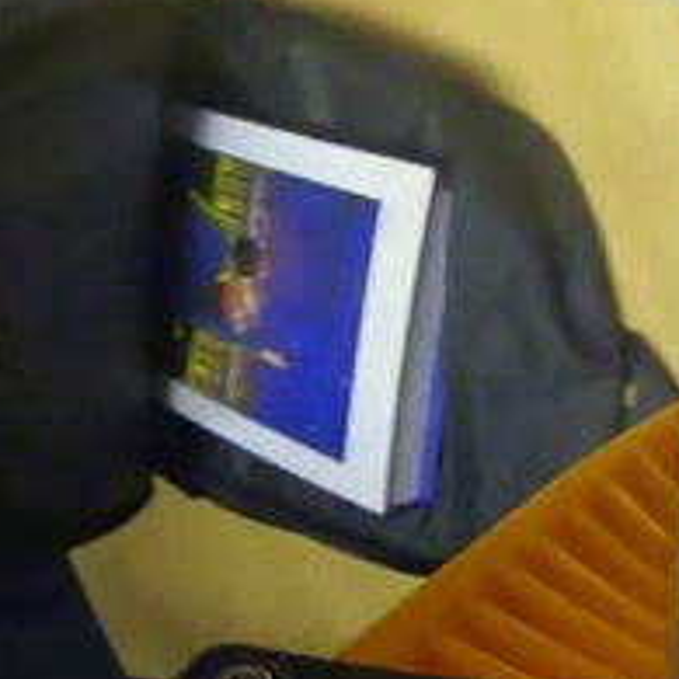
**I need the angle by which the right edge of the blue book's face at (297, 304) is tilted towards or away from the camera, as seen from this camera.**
towards by 45 degrees

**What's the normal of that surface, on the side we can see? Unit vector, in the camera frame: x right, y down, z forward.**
(-0.68, 0.09, -0.73)

